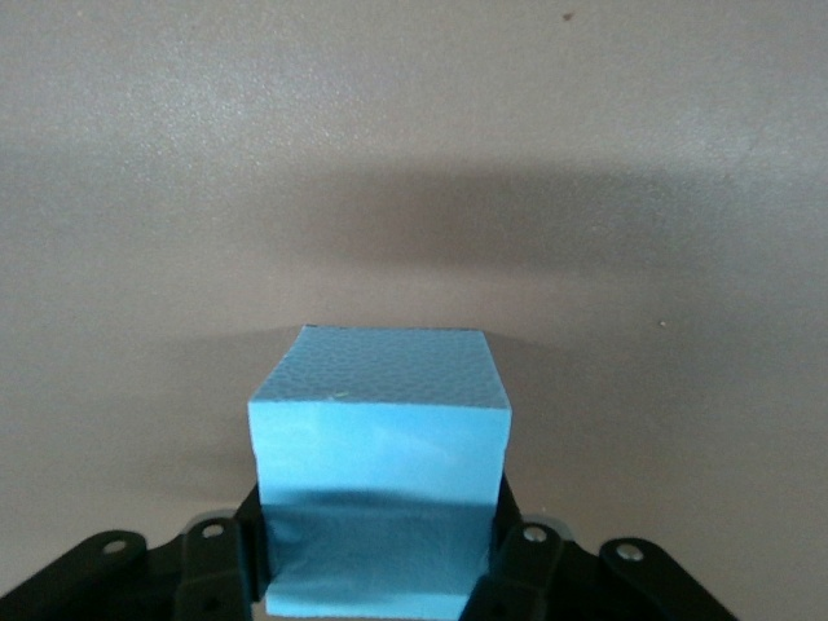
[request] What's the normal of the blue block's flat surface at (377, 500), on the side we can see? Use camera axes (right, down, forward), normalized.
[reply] x=0.01, y=0.30, z=-0.95
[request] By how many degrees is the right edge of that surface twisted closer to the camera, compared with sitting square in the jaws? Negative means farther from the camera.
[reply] -1
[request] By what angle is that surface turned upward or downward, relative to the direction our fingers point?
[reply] down by 13 degrees
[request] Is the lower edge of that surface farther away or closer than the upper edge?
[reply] farther away
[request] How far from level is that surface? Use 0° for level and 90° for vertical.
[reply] 2 degrees
